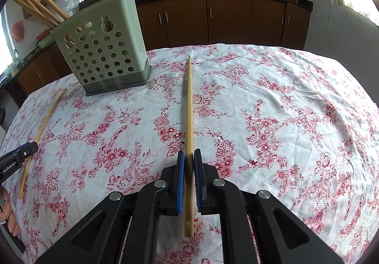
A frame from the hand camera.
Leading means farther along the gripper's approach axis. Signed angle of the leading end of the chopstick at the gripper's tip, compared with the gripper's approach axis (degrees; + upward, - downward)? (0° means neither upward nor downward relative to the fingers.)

33

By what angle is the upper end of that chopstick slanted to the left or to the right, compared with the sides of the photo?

0 degrees

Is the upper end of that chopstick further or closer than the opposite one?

Further

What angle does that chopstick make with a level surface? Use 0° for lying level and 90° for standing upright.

1 degree

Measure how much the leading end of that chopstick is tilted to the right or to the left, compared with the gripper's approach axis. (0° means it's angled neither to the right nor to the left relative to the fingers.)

0 degrees

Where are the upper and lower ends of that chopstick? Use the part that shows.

(189, 55) and (189, 237)

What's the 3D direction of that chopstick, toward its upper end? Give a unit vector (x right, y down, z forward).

x=0.00, y=-0.80, z=0.60

